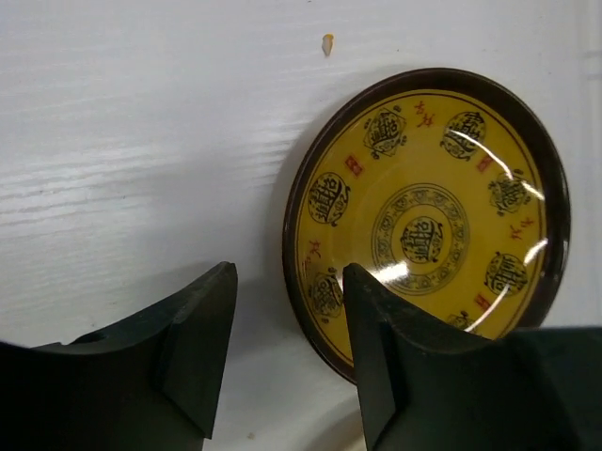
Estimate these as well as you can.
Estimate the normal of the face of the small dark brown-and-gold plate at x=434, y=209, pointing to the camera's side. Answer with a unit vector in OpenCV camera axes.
x=0.26, y=0.10, z=-0.96

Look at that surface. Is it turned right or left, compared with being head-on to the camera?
right

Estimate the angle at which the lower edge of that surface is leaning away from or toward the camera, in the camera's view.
away from the camera by 4 deg

